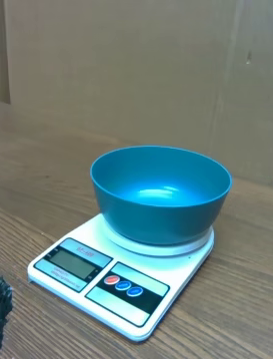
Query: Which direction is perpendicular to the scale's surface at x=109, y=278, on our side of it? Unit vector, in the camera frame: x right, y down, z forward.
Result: (-0.01, -0.86, -0.52)
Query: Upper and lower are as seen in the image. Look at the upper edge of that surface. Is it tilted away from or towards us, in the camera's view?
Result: Away.
